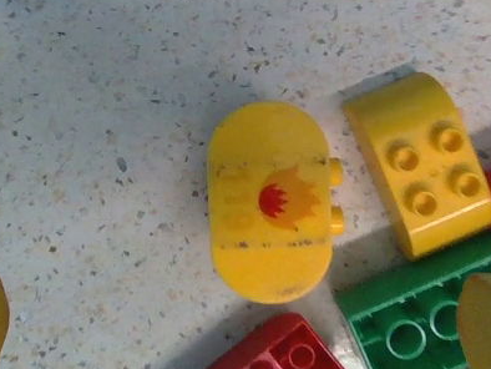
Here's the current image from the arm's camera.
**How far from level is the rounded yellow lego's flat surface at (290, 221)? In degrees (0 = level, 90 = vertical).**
1 deg.

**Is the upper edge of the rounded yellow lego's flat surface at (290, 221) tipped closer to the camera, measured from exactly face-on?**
Yep.

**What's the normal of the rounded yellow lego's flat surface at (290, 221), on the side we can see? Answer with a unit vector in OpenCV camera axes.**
x=0.05, y=0.13, z=-0.99

